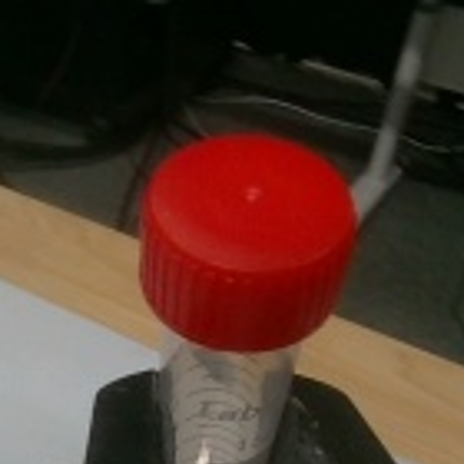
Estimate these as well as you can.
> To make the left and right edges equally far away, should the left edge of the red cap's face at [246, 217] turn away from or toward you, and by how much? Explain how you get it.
Normal (right, down, forward): (0.08, -0.74, -0.67)
Result: turn it 8° away from me
